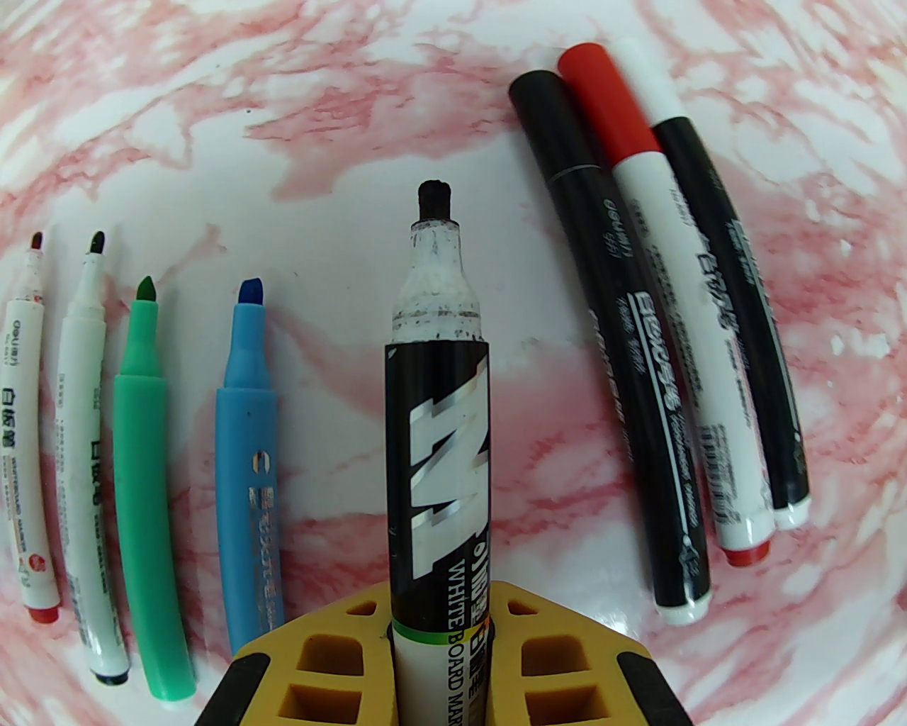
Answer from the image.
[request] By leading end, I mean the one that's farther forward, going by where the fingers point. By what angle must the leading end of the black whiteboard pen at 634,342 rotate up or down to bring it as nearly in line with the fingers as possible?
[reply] Turn it 56 degrees down
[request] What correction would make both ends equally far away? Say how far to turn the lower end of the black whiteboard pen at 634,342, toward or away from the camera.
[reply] Turn it 3 degrees away from the camera
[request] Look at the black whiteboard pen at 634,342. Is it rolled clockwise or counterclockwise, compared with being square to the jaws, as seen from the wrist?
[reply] Counterclockwise
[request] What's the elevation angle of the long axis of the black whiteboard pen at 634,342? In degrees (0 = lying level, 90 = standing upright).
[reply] 1 degree
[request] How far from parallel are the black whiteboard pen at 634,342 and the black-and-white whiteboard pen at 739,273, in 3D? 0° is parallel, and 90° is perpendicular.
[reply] 1 degree
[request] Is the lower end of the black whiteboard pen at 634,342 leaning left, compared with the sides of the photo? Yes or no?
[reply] No
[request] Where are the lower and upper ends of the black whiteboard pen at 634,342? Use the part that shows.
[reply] 685,624 and 532,72
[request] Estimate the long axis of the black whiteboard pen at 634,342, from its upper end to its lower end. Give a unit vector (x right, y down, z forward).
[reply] (0.25, 0.96, -0.10)
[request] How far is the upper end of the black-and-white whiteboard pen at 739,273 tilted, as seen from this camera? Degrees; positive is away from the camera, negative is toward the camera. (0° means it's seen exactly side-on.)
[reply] 7
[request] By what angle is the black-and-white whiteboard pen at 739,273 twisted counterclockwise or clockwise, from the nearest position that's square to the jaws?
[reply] 18 degrees counterclockwise
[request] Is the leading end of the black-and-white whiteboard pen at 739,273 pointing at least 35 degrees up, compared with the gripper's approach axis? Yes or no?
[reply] Yes
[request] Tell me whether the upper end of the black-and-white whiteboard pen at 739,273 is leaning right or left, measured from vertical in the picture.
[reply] Left
